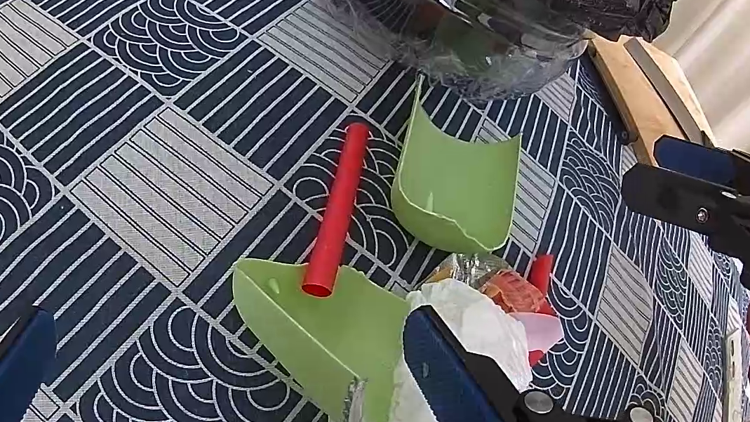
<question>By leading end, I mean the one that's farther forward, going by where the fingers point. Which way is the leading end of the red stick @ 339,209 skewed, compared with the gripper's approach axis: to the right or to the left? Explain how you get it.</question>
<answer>Ends: upper 359,122; lower 315,296
Axis, lower to upper (right, down, forward): [0.14, -0.76, 0.64]
Fingers: [-0.33, -0.31, 0.89]
Result: To the right</answer>
